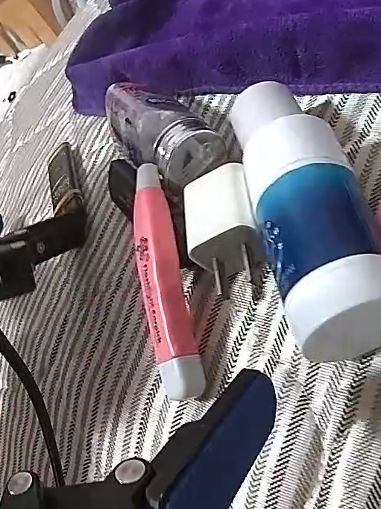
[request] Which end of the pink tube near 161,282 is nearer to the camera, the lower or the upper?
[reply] lower
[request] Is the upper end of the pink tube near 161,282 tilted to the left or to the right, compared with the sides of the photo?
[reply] left
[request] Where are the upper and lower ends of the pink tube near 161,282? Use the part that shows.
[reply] 148,163 and 188,400
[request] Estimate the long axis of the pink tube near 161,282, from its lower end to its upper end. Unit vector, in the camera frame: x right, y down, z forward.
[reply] [-0.16, -0.93, 0.32]
